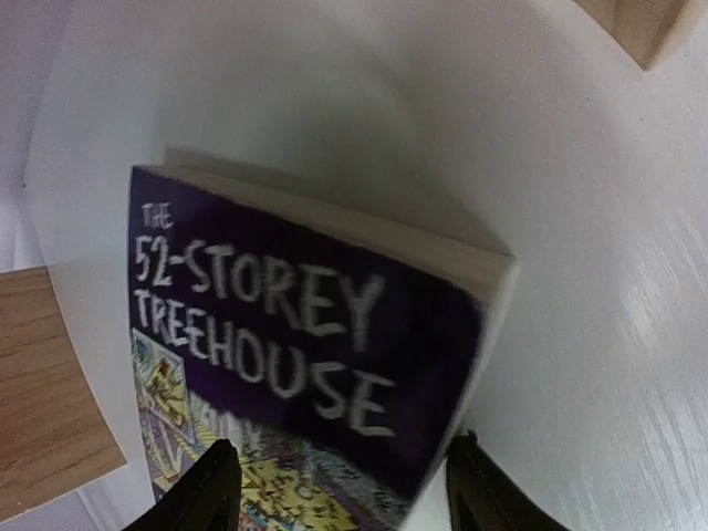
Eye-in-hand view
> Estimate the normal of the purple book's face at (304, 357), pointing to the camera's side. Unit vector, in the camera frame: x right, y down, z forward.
x=-0.52, y=0.16, z=-0.84
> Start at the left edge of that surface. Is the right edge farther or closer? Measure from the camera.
closer
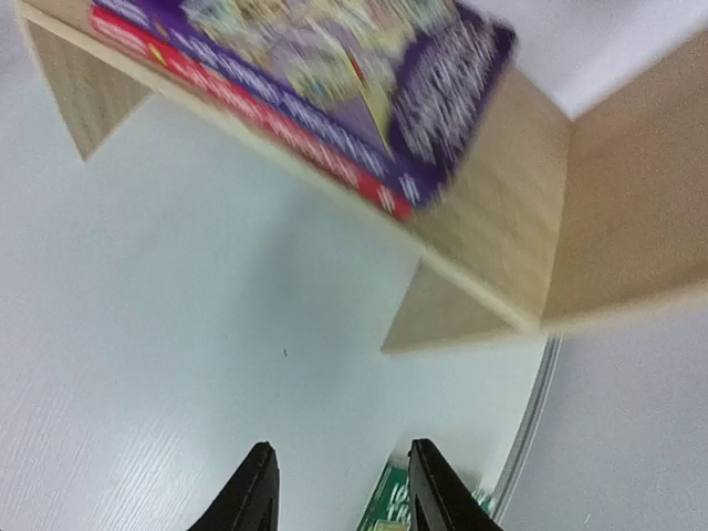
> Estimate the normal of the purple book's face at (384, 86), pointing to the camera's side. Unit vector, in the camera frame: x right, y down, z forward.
x=0.26, y=-0.14, z=-0.95
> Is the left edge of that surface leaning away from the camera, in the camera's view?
no
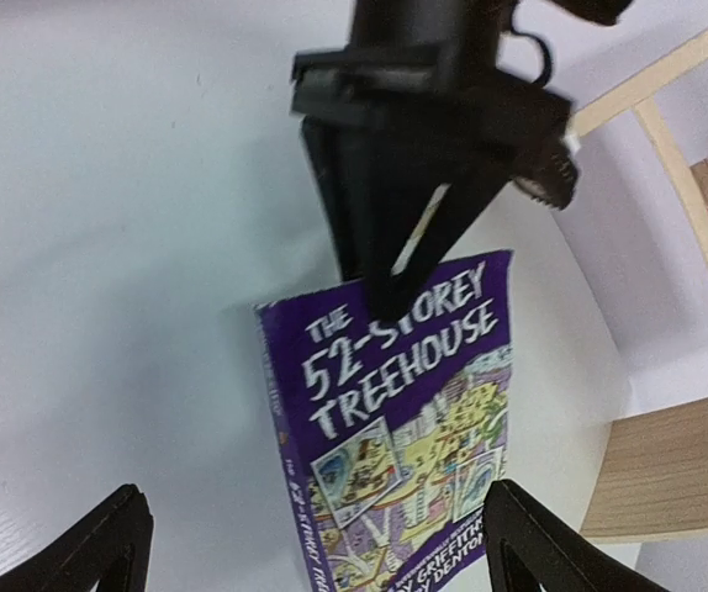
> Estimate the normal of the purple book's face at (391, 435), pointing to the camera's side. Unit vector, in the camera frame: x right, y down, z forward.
x=0.58, y=0.06, z=-0.81
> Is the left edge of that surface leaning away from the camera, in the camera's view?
no
